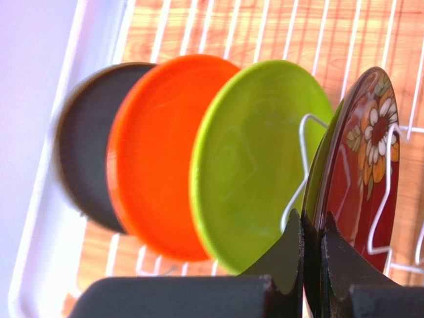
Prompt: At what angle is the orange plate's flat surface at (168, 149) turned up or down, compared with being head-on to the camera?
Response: 3° down.

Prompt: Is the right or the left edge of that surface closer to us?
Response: Left.

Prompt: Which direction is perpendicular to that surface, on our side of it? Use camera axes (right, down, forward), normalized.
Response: (0.59, 0.06, -0.81)

